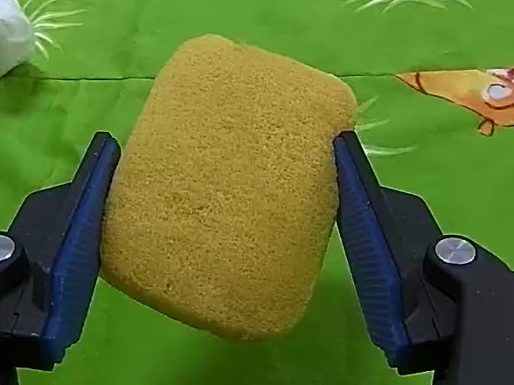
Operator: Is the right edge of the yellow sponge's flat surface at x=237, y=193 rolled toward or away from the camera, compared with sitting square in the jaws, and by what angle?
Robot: 4 degrees away from the camera.
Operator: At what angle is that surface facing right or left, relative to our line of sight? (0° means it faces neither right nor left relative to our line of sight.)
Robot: 6 degrees right.
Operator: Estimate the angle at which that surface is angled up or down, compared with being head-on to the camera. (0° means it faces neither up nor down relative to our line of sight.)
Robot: 21 degrees up.
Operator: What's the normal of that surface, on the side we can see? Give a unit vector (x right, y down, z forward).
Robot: x=0.13, y=-0.36, z=-0.93
